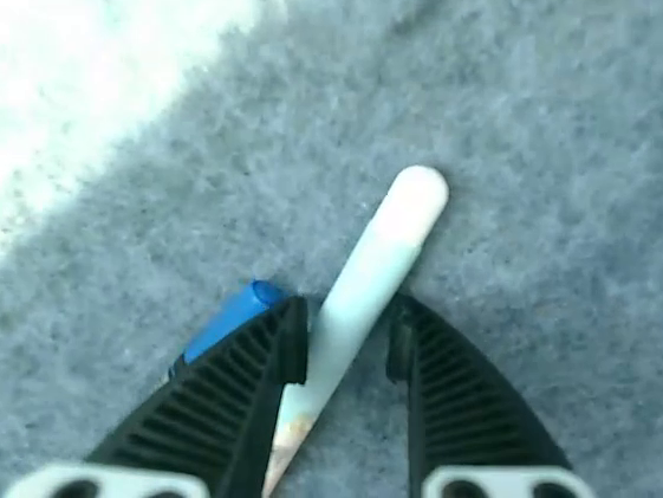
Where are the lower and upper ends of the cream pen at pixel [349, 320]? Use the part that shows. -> [260, 495] and [428, 165]
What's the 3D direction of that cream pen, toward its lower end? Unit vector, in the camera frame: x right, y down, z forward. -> [-0.41, 0.85, 0.34]
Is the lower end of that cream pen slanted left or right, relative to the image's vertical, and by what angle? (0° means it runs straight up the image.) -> Left by 27 degrees
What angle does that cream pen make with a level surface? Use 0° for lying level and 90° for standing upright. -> 6 degrees
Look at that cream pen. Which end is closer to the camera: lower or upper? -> Upper
